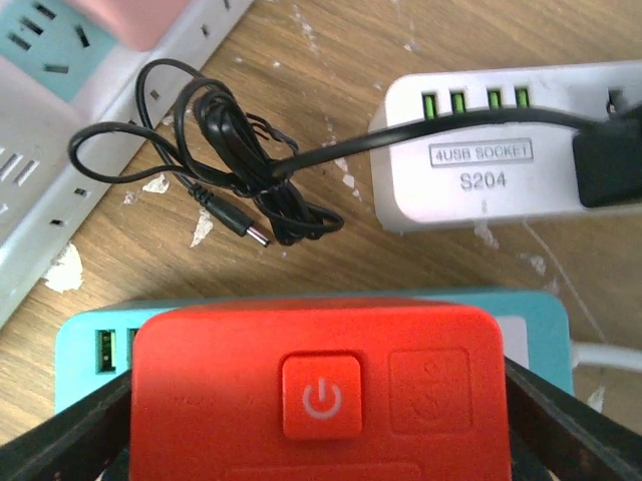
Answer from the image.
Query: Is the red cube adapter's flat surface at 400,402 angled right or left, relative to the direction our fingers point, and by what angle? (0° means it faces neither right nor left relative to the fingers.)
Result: 3° right.
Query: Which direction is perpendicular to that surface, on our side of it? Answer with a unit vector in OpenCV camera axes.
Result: (0.04, -0.09, -0.99)
